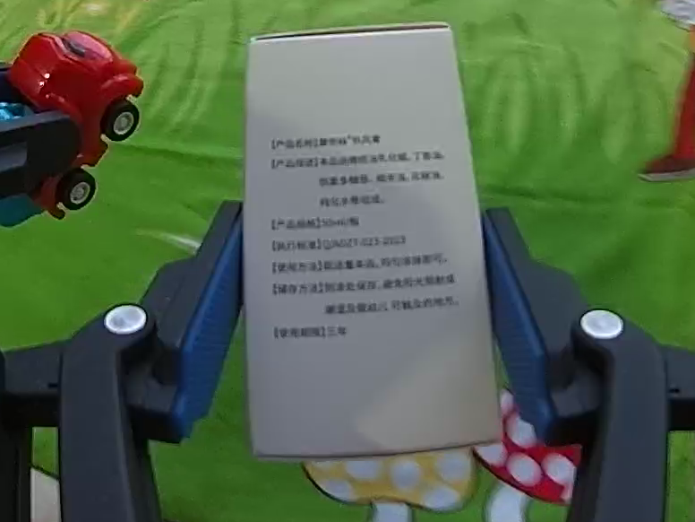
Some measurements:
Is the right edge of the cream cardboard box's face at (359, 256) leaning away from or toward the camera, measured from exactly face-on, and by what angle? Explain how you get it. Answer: Normal (right, down, forward): x=-0.03, y=-0.15, z=-0.99
Result: 1° toward
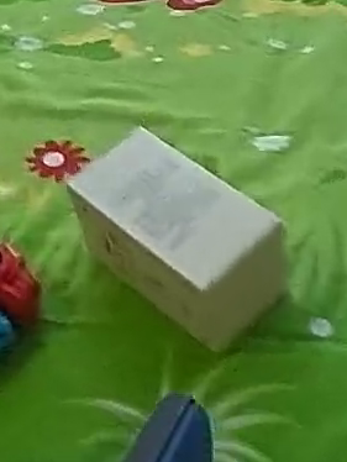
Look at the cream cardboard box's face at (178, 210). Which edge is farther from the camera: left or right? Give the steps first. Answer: Normal (right, down, forward): x=-0.16, y=-0.63, z=-0.76
Result: left
